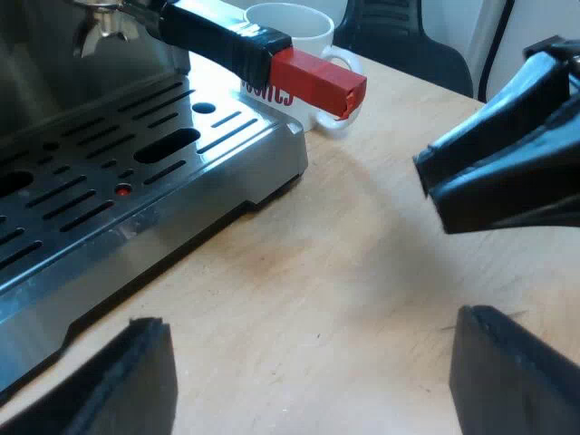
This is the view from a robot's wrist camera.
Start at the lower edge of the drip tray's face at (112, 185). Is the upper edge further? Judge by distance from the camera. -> yes
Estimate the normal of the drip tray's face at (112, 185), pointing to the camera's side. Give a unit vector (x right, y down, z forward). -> [0.11, -0.76, -0.64]
